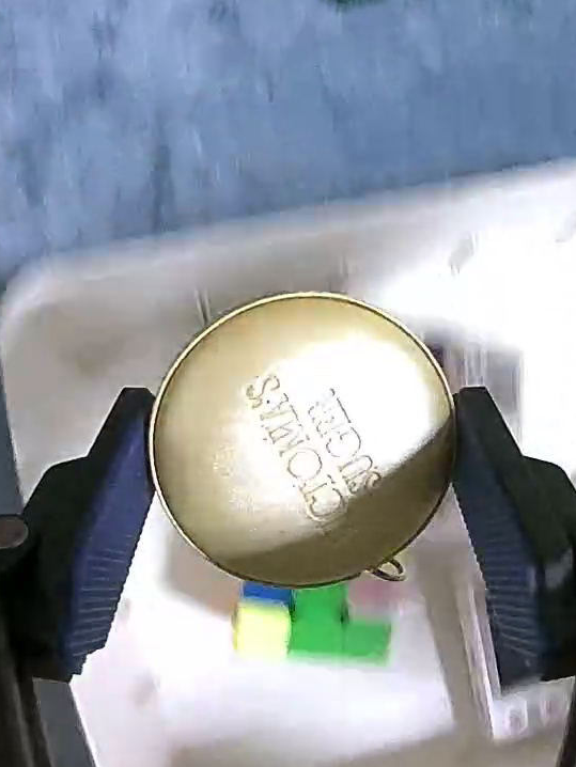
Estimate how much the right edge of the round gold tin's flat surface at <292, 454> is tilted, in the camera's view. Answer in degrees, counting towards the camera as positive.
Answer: -2
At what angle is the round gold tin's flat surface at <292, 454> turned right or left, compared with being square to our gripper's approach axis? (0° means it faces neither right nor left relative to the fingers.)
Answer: right by 2 degrees
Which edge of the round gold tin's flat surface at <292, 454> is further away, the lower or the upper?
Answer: lower
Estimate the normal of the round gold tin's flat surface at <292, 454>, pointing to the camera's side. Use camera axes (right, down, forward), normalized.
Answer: [0.03, 0.21, -0.98]
